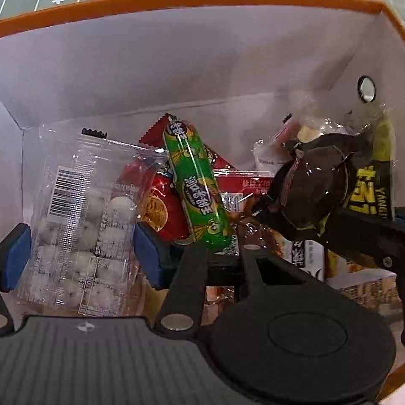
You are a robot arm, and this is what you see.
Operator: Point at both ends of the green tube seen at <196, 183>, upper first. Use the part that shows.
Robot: <173, 115> and <215, 252>
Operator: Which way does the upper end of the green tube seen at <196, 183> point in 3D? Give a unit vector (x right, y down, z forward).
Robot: x=-0.29, y=-0.94, z=0.19
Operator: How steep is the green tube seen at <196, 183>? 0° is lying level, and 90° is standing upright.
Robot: 0°
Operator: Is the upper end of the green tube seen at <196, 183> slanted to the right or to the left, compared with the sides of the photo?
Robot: to the left
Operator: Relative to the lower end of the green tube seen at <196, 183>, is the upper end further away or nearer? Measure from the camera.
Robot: further away
